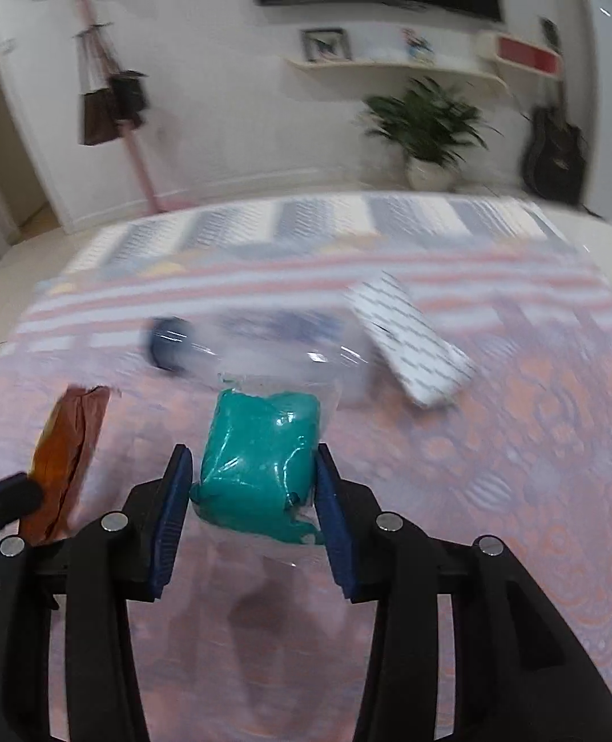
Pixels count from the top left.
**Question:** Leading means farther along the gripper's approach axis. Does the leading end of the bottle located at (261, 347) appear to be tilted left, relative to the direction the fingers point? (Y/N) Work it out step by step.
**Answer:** Ends: left (148, 351); right (374, 344)
Axis, right to left (right, down, forward): x=-0.98, y=0.01, z=0.21
Fingers: x=-0.15, y=-0.26, z=0.96
Result: Y

